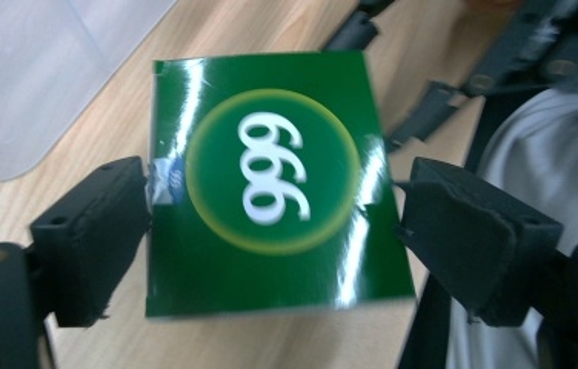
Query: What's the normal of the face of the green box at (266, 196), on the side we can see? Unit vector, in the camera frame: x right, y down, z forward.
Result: (0.11, -0.26, -0.96)
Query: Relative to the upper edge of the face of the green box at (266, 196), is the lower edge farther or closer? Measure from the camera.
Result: Closer.
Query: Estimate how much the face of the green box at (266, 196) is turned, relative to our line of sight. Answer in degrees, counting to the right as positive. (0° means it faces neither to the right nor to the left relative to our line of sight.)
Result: 3
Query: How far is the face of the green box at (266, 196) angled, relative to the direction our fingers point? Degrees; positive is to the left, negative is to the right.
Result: 0
